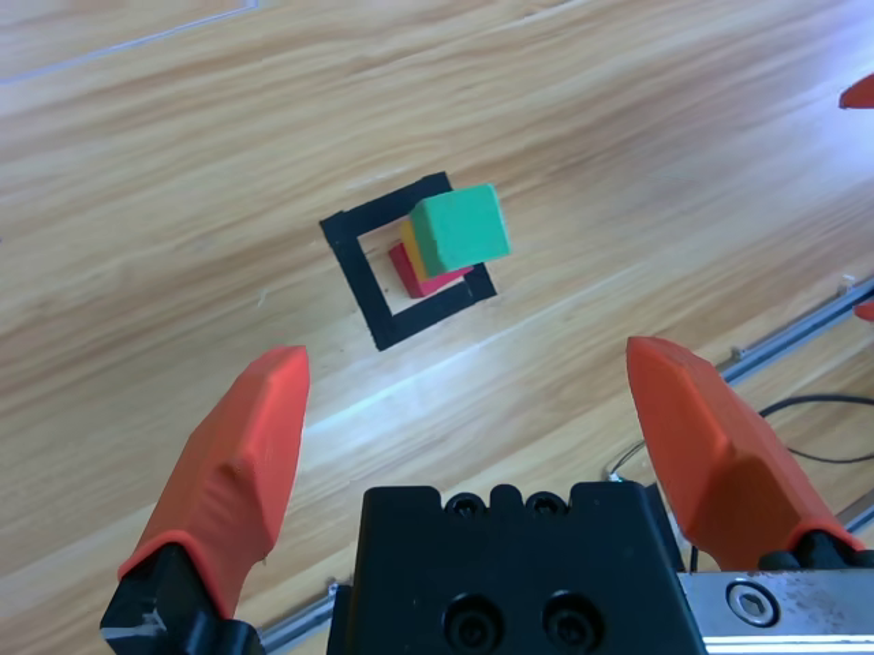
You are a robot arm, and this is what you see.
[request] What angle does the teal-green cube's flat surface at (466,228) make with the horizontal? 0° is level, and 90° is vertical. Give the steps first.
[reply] Normal (right, down, forward): (0.27, 0.13, -0.95)
Up: (0.25, 0.00, -0.97)
Result: 8°
